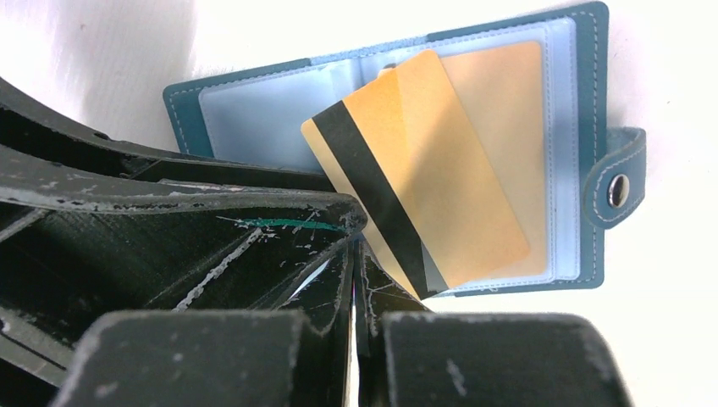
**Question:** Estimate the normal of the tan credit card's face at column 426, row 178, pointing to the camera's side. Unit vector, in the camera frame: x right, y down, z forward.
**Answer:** [-0.08, 0.29, -0.95]

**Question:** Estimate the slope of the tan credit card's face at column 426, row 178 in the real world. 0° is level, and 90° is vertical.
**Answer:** 1°

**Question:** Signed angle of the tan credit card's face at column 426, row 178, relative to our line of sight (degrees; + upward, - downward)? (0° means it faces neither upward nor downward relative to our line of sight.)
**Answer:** -13

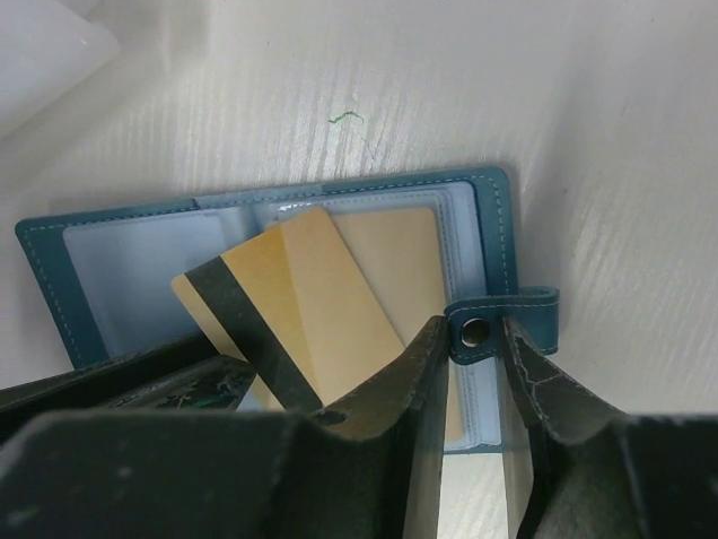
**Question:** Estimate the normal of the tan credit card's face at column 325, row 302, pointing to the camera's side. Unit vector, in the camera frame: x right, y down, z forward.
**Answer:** [-0.13, 0.12, -0.98]

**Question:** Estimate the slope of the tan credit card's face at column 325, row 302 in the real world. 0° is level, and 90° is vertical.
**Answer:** 13°

